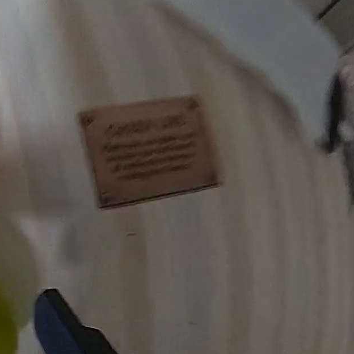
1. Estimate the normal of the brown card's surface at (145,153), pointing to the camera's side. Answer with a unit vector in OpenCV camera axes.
x=0.44, y=-0.16, z=-0.88
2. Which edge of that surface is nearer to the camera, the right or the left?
The left edge.
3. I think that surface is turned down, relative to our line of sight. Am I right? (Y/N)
N
